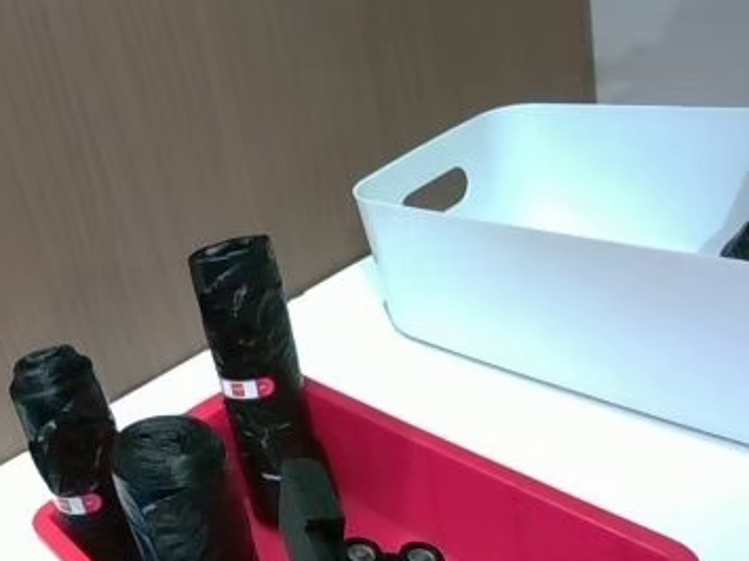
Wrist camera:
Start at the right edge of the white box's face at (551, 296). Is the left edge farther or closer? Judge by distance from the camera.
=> farther
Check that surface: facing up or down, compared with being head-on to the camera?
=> down
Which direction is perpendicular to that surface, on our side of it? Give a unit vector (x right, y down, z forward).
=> [-0.66, 0.51, -0.56]
